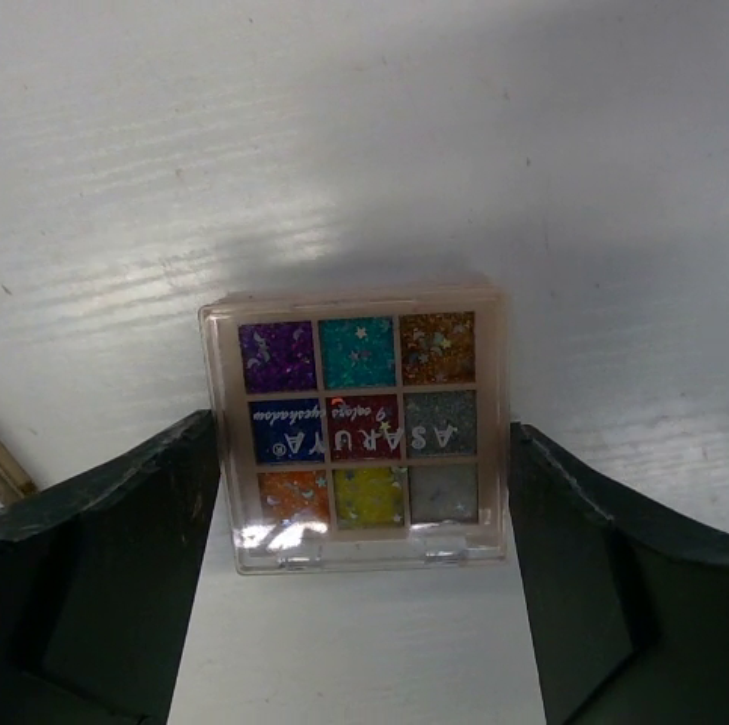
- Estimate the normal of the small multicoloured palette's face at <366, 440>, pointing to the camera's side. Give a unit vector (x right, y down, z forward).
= (-0.03, 0.25, -0.97)
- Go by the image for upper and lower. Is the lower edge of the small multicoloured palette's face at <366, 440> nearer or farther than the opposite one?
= farther
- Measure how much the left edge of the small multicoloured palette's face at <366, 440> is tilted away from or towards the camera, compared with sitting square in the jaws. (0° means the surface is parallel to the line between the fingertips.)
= towards the camera by 1 degree
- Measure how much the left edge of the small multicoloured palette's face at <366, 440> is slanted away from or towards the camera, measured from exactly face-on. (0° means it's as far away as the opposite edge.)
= away from the camera by 1 degree
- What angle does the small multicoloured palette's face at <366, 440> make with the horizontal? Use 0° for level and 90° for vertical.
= 1 degree
